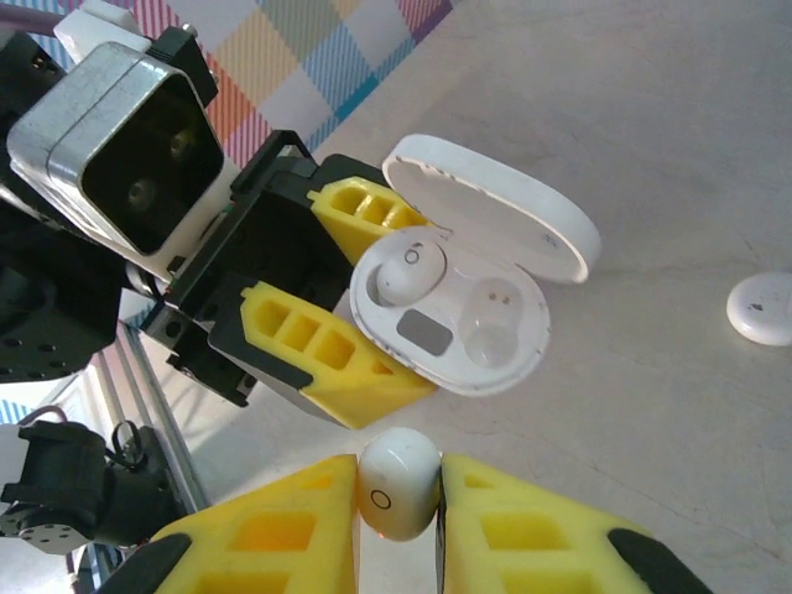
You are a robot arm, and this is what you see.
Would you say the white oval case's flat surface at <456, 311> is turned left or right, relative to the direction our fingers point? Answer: Left
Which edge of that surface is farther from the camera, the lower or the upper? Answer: Upper
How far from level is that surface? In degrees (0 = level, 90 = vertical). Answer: 23 deg
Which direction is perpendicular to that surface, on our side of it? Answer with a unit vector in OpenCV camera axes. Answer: x=-0.18, y=-0.28, z=-0.94
